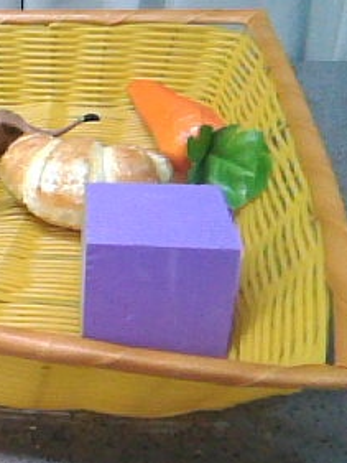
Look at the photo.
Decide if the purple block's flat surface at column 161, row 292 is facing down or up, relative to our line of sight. Down
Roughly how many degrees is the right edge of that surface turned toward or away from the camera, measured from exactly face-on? 6° away
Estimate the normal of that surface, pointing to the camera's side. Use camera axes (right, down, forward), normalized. x=0.10, y=0.42, z=-0.90
